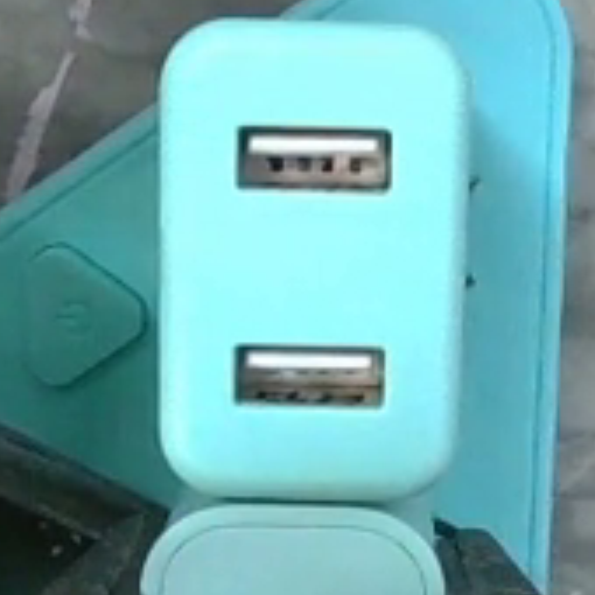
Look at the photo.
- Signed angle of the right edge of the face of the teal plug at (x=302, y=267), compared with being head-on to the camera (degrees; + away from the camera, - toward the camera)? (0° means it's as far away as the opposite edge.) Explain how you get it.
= Normal (right, down, forward): [-0.04, 0.12, -0.99]
Result: -2
